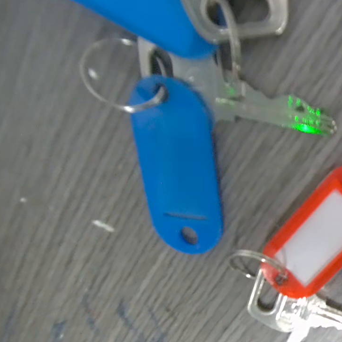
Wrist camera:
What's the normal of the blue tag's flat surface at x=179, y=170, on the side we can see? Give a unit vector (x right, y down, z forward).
x=-0.53, y=0.24, z=-0.81
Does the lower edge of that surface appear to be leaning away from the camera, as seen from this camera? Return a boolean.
True
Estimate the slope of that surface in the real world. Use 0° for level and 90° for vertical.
2 deg.
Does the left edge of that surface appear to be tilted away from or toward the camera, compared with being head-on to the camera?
Away.
